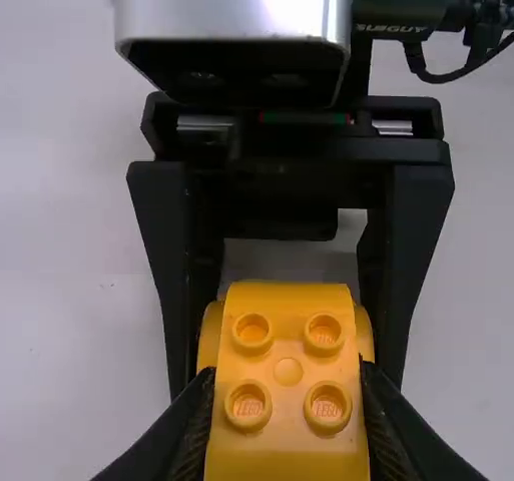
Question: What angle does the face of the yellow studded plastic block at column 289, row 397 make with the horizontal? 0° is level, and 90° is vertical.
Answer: 4°

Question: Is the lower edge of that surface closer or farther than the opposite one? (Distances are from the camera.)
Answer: closer

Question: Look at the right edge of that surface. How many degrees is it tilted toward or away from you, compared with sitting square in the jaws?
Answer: away from me by 1°

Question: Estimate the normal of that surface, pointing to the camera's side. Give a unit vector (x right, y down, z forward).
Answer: [-0.05, -0.60, -0.80]

